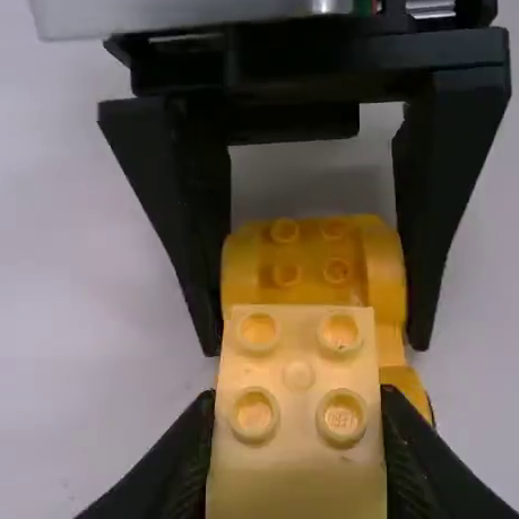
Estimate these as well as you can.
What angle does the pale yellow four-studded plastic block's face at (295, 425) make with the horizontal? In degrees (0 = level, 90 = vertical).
1°
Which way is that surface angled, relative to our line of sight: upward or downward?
upward
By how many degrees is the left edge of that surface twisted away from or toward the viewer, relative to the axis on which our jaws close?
away from the viewer by 2°
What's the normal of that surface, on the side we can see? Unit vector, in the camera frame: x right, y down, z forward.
x=-0.12, y=-0.50, z=-0.86
